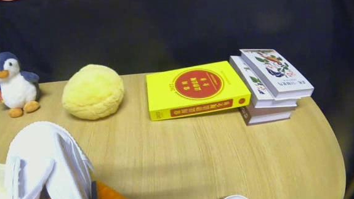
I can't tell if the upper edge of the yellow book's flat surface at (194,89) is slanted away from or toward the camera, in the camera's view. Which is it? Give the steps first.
Normal (right, down, forward): [-0.07, -0.73, -0.67]
Result: away
